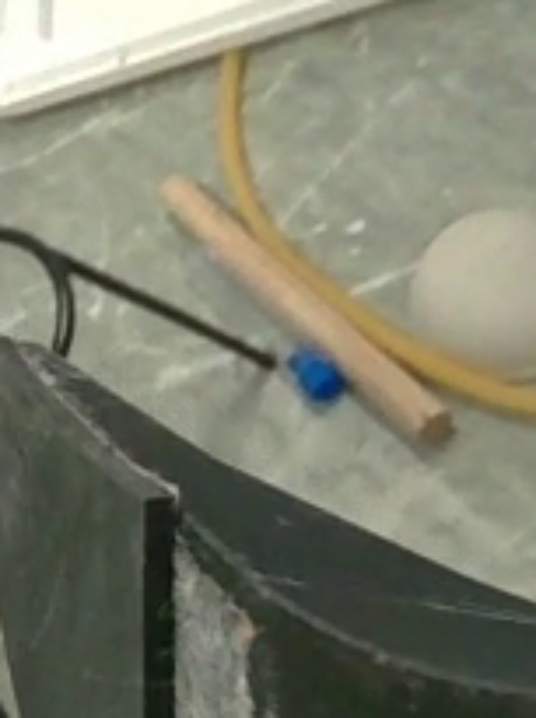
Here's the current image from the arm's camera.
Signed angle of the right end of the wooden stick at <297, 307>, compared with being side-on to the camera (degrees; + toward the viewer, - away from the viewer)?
35

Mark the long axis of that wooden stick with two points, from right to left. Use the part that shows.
<444, 438> and <161, 185>

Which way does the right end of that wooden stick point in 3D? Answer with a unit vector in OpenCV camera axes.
(0.58, 0.59, -0.56)

